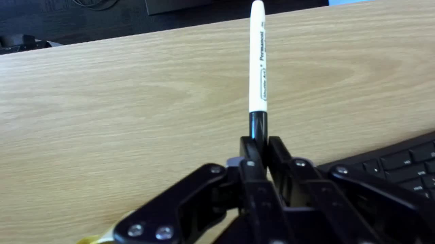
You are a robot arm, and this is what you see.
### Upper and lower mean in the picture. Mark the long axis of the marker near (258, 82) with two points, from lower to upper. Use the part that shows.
(259, 157) and (257, 0)

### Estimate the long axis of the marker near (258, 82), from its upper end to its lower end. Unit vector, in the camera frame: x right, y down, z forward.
(-0.02, 0.98, -0.18)

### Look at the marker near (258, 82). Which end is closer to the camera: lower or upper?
lower

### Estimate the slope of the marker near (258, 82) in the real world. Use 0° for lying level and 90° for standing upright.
19 degrees

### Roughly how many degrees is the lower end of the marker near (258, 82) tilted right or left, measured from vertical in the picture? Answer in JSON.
{"direction": "right", "degrees": 1}

